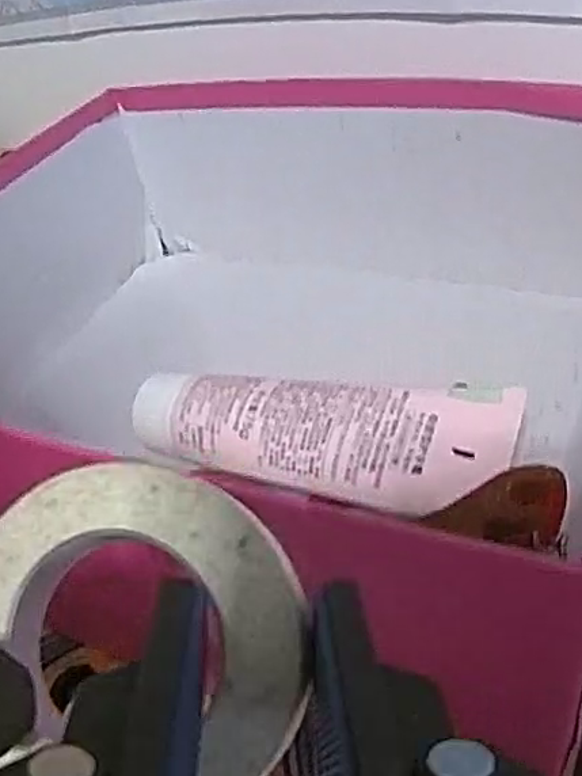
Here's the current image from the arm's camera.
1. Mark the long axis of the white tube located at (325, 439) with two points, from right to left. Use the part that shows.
(518, 469) and (132, 408)
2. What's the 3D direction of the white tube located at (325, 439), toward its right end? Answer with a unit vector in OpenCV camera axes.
(0.88, 0.11, -0.46)
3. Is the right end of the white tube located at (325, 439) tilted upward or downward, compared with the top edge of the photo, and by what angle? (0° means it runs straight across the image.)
9° downward
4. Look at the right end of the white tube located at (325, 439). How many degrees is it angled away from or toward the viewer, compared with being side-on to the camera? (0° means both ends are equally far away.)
26° toward the viewer
